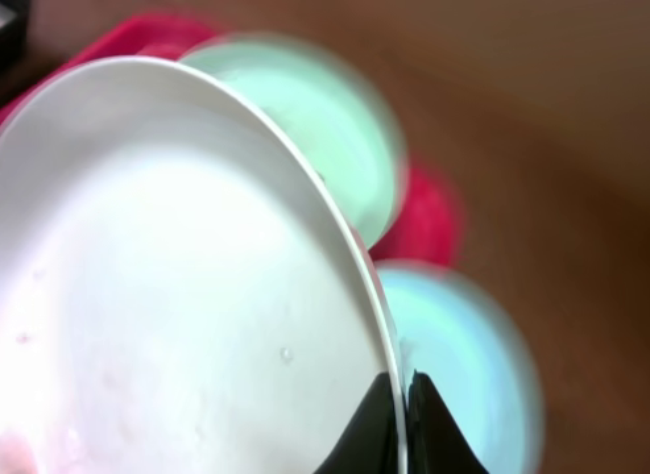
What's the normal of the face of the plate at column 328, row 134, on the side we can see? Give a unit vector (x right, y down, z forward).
x=0.36, y=-0.35, z=-0.87
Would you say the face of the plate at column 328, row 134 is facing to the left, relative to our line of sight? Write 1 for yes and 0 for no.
0
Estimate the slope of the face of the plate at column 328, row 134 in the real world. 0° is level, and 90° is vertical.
3°
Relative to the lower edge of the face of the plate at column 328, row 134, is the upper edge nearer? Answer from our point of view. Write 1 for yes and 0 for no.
0
